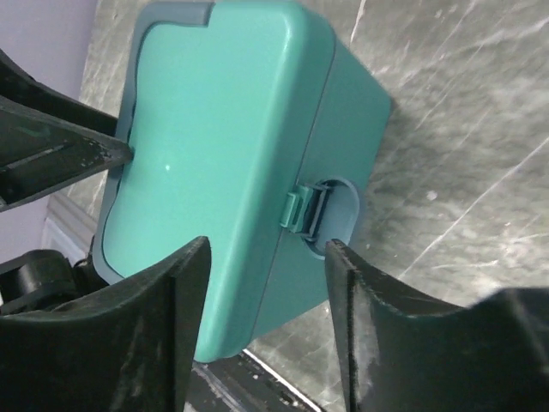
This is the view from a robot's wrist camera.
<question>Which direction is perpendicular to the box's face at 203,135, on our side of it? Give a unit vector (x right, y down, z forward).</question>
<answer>(-0.57, 0.00, -0.82)</answer>
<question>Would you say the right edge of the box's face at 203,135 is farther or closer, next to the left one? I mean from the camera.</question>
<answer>closer</answer>
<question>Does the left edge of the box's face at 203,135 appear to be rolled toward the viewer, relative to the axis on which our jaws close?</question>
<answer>nope</answer>
